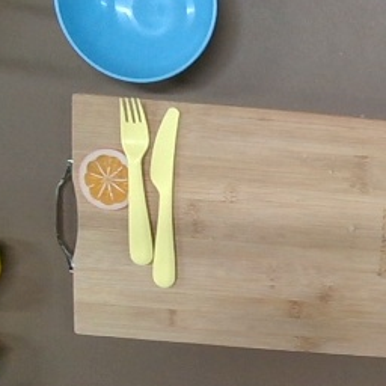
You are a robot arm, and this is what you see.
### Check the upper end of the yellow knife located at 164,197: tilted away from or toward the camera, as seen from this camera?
toward

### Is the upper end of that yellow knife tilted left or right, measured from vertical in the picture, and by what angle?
0°

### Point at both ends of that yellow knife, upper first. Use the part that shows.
164,107 and 165,287

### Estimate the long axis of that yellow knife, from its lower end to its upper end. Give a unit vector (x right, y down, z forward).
[0.01, -0.99, -0.15]

